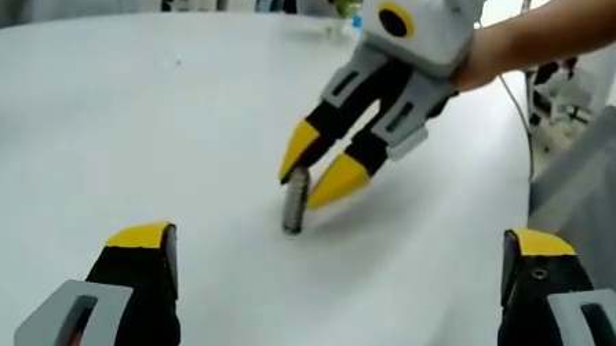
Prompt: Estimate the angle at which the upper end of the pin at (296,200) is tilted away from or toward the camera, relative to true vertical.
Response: away by 4 degrees

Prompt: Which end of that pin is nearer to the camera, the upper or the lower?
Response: upper

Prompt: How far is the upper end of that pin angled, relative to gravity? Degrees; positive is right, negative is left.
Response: 2

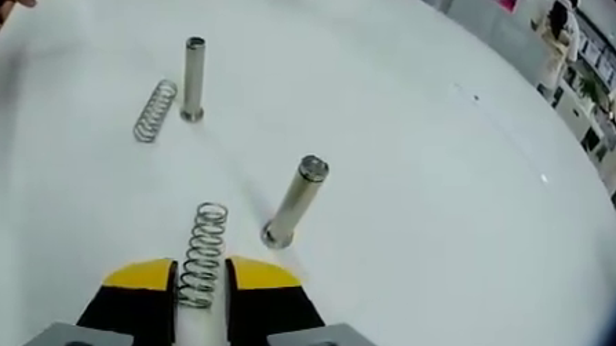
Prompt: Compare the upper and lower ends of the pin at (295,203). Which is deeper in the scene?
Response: lower

